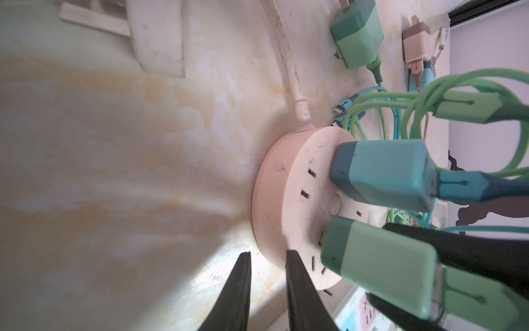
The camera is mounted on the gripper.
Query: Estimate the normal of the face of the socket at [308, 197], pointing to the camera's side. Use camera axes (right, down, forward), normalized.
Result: x=0.56, y=0.04, z=-0.83
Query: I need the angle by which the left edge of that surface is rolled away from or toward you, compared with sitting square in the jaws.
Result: 34° toward
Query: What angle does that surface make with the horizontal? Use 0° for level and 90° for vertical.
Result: 3°
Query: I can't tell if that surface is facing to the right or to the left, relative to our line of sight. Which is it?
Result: right
